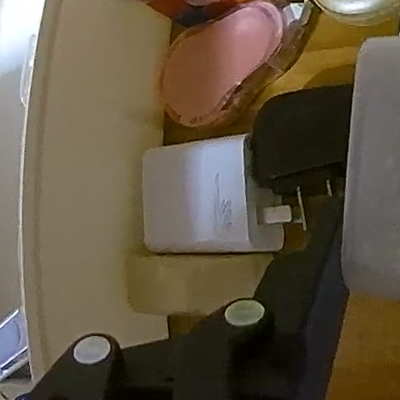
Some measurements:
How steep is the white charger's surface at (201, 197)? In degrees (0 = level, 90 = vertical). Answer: 1°
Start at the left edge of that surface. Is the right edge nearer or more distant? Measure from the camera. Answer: nearer
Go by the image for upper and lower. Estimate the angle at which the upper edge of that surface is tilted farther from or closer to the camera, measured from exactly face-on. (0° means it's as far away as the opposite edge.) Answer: 5° farther
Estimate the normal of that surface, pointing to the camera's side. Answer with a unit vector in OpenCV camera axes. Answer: x=-0.61, y=-0.06, z=-0.79
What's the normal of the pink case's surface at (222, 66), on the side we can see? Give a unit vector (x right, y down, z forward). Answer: x=-0.60, y=-0.01, z=-0.80
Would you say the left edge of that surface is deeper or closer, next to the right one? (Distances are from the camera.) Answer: deeper
